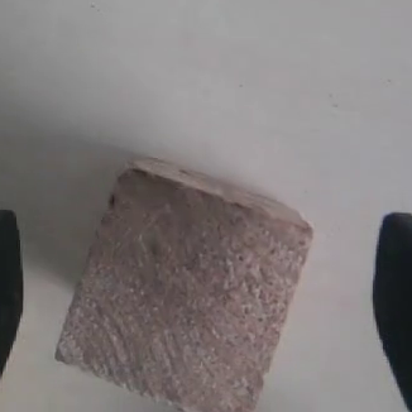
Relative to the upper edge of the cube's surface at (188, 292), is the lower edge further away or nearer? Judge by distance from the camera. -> Further away
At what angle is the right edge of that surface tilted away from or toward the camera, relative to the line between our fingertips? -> 4 degrees toward the camera
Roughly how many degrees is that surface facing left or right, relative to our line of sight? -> 4 degrees left
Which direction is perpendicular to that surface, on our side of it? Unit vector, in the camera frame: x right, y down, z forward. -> x=-0.04, y=0.14, z=-0.99
